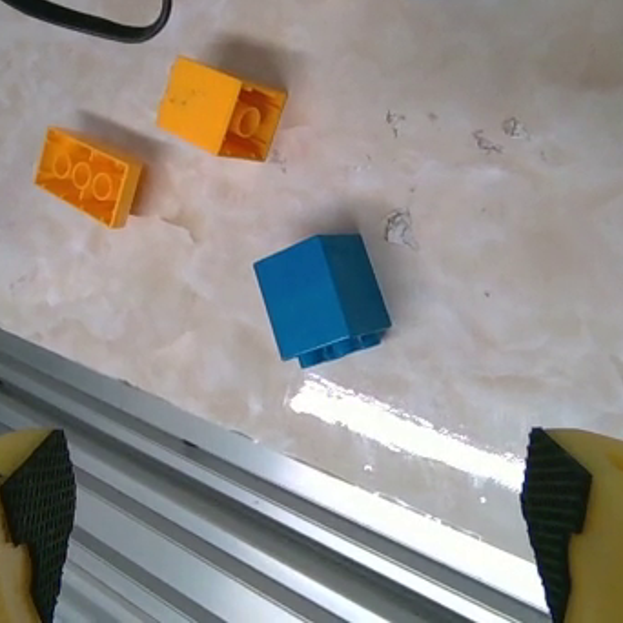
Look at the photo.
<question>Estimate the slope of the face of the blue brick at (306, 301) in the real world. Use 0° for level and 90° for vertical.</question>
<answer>1 degree</answer>
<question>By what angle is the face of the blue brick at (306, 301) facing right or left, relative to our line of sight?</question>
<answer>34 degrees left</answer>
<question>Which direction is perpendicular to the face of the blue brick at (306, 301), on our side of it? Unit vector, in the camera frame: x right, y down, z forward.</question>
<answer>(-0.55, 0.09, -0.83)</answer>
